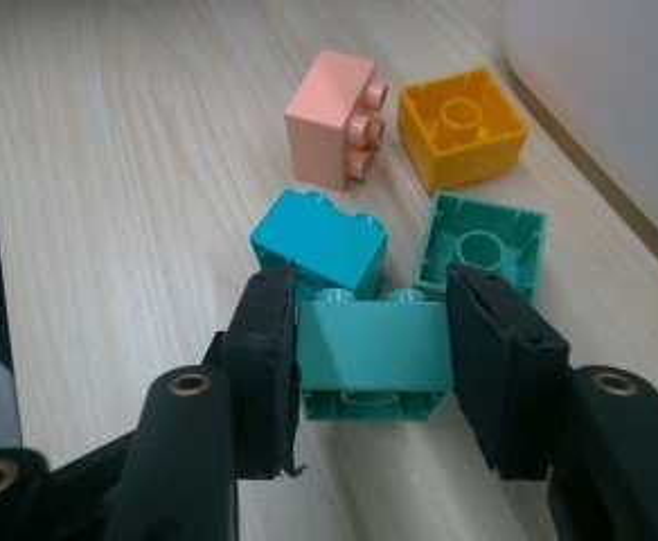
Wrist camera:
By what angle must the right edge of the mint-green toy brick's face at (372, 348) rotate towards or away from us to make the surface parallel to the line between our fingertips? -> Turn it 2° towards us
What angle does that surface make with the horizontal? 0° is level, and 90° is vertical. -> 11°
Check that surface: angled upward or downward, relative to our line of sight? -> Upward
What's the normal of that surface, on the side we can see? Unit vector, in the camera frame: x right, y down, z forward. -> x=0.04, y=-0.33, z=-0.94
